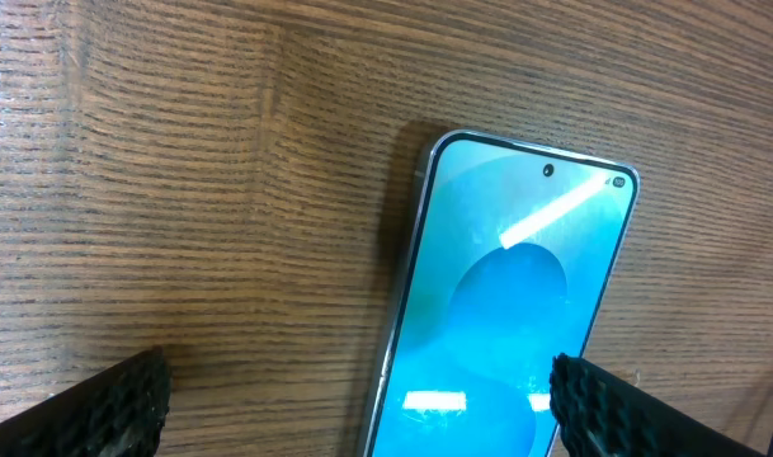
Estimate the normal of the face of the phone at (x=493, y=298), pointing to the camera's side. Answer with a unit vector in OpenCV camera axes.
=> (0.33, 0.27, -0.91)
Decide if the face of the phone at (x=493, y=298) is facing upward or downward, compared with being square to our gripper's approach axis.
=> up
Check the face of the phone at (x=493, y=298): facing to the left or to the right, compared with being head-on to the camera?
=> right
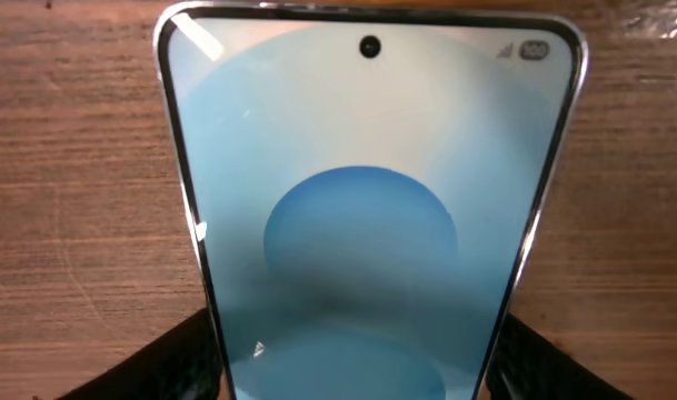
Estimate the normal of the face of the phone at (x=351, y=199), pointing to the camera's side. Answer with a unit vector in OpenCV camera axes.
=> (-0.05, 0.40, -0.91)
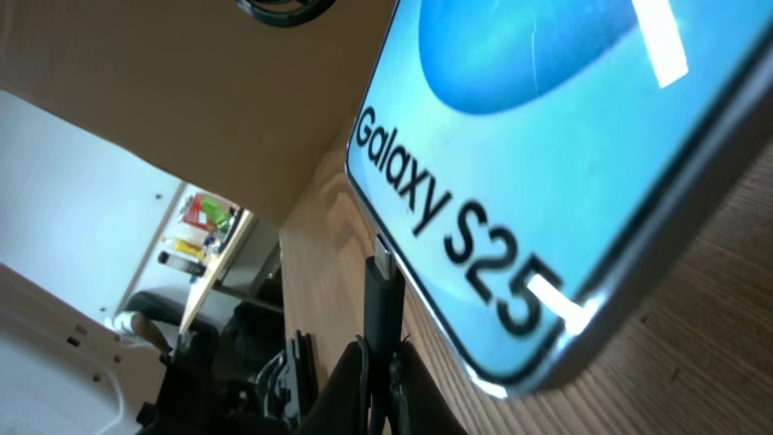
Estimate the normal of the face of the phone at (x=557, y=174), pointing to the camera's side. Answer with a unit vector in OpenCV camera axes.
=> (-0.86, -0.17, -0.48)
